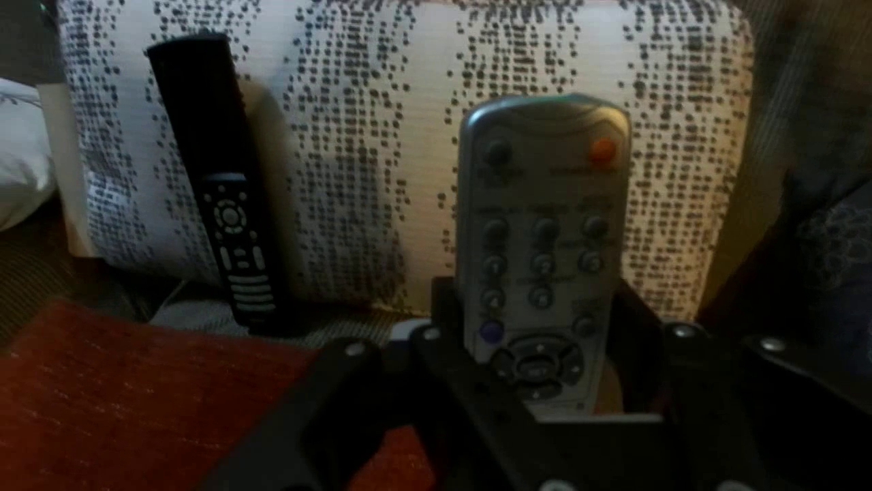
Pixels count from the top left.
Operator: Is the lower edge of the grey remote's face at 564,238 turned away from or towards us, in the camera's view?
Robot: Away from us.
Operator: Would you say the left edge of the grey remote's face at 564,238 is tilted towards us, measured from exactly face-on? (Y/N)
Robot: Y
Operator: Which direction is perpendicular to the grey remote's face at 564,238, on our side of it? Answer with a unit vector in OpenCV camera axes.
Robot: [0.08, 0.30, -0.95]
